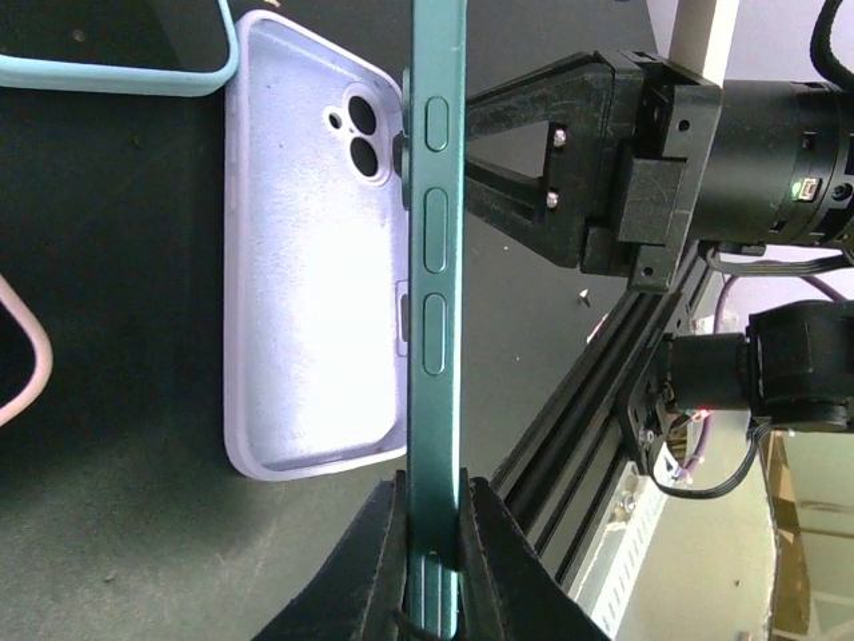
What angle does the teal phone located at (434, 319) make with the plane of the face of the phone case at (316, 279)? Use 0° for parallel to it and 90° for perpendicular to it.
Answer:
9 deg
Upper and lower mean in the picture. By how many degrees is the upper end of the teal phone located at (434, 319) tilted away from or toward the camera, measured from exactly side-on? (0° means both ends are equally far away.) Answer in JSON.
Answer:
{"direction": "toward", "degrees": 9}
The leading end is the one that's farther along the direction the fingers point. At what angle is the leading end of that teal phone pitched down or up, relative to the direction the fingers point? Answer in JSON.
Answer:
{"direction": "up", "degrees": 71}
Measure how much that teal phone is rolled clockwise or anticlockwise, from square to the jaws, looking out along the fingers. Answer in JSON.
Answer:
{"direction": "none", "degrees": 0}
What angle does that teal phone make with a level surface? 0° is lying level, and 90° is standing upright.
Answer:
10 deg
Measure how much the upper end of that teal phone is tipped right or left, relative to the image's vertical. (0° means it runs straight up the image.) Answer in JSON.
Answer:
{"direction": "right", "degrees": 1}
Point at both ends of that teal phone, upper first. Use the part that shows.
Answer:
(437, 0) and (431, 636)
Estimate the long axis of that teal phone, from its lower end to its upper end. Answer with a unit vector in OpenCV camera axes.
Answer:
x=0.01, y=-0.99, z=-0.11
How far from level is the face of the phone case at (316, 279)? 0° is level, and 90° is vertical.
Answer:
0 deg
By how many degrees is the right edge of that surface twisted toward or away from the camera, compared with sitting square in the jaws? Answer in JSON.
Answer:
{"direction": "away", "degrees": 50}
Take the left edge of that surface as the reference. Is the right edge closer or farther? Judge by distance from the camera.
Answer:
farther
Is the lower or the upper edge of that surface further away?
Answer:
upper
